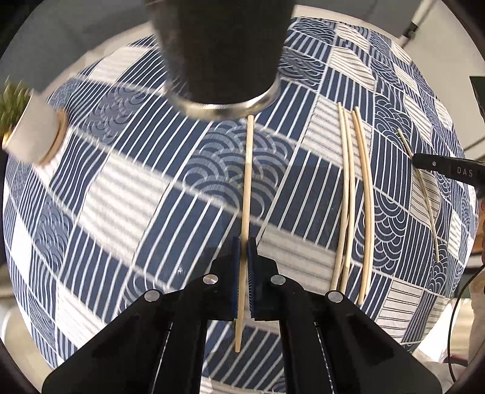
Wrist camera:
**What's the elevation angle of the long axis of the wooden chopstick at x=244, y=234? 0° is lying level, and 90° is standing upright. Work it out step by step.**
Ends: upper x=250, y=115; lower x=238, y=352
Axis, lower to upper (right, down, forward): x=0.05, y=-0.97, z=0.22
Up: x=0.07, y=-0.21, z=-0.97
Result: 0 degrees.

